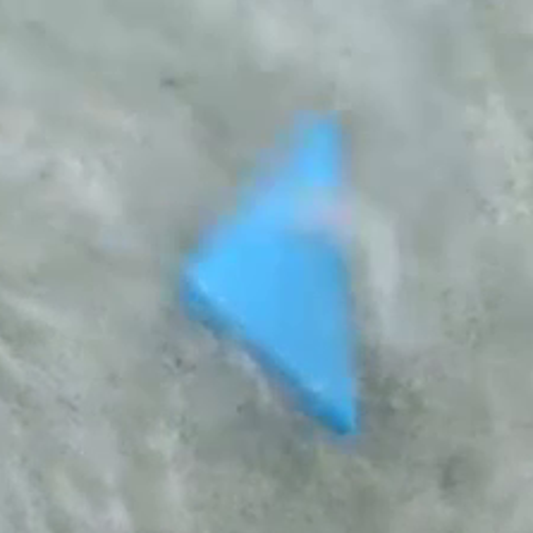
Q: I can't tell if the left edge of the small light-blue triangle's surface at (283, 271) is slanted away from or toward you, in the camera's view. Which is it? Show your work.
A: Normal (right, down, forward): (0.42, -0.40, -0.82)
Result: Toward me.
